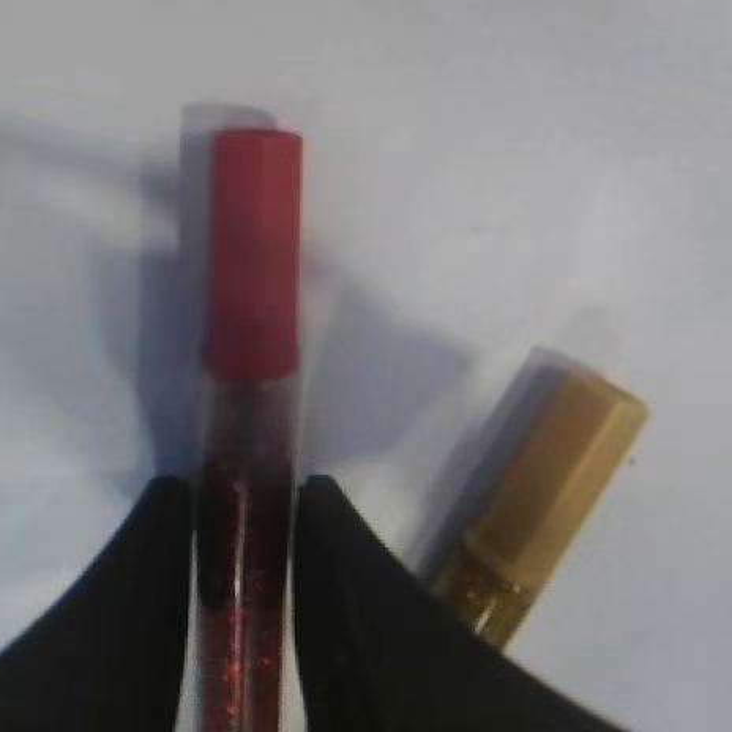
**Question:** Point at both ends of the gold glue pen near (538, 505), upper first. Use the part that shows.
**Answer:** (615, 385) and (463, 624)

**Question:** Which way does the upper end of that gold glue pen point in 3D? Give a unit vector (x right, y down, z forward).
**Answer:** (0.45, -0.86, -0.24)

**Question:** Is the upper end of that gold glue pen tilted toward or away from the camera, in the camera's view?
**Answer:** toward the camera

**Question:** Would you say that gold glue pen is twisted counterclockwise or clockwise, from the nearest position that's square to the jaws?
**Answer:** clockwise

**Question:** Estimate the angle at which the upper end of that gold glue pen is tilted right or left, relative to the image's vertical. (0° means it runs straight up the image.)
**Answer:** 33° right

